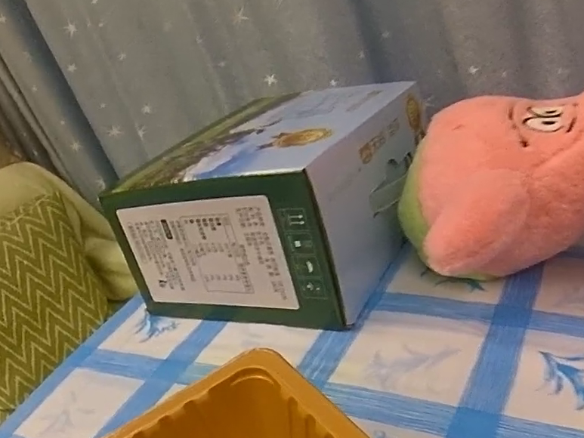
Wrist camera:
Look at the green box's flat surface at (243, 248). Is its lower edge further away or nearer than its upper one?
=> further away
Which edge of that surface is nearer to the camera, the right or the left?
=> right
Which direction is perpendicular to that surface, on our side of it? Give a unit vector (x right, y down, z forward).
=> (-0.45, 0.42, -0.79)
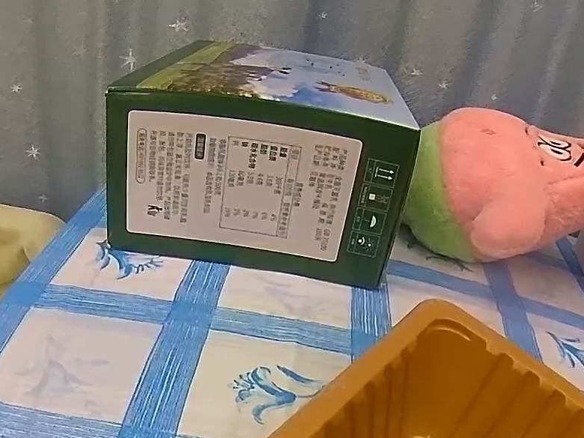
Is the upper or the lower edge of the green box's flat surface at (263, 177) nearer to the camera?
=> upper
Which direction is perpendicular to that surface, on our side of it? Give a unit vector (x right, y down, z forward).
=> (-0.07, 0.39, -0.92)
